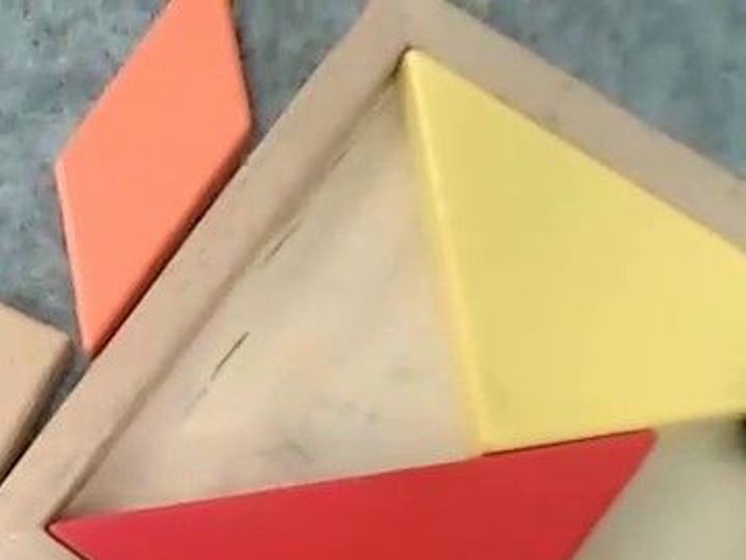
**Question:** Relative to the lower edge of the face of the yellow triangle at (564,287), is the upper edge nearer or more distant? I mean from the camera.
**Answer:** More distant

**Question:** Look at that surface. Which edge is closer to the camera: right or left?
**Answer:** The left edge

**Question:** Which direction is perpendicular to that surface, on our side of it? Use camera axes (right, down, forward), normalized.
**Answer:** x=0.17, y=-0.38, z=-0.91

